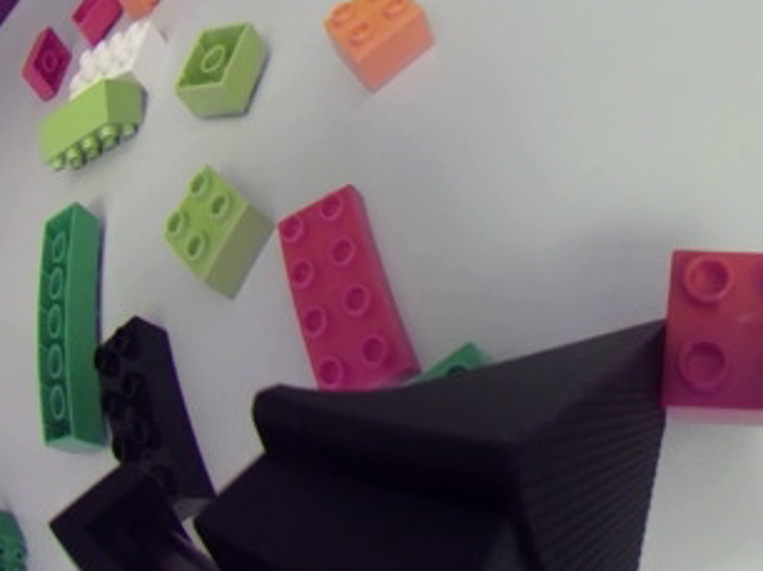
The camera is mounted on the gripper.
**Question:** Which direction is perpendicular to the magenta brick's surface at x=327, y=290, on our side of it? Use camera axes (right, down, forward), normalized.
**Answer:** (-0.37, -0.35, -0.86)

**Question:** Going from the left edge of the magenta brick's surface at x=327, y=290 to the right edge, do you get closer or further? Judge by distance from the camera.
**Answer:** Closer

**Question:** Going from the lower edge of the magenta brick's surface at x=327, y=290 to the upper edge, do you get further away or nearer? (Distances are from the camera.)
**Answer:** Further away

